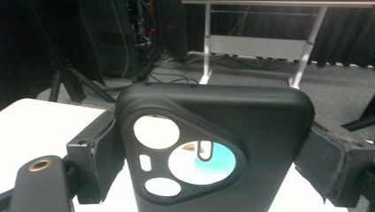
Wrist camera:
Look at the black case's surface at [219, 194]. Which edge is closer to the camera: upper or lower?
upper
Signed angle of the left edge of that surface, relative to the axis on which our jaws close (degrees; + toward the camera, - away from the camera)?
-2
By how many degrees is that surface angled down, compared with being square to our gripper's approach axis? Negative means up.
7
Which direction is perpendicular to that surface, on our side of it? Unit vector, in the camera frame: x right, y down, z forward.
[-0.04, 0.42, -0.91]
